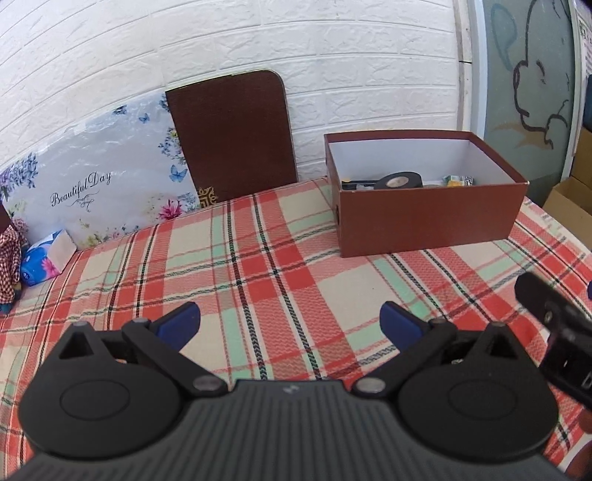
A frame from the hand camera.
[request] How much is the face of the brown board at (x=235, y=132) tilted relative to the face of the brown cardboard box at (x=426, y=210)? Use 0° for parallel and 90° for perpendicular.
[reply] 20°
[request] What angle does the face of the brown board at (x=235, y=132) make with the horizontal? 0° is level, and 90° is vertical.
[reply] 85°
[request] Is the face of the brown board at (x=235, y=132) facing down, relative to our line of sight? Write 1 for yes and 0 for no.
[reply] 1
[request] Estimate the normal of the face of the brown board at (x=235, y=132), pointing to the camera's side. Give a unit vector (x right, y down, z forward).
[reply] x=0.27, y=0.52, z=-0.81
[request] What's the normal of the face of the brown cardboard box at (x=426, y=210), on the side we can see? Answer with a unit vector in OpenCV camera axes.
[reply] x=0.00, y=0.70, z=-0.71
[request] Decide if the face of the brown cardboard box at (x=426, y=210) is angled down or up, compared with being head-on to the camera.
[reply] down
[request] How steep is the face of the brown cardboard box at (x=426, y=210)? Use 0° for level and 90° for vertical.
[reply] 85°
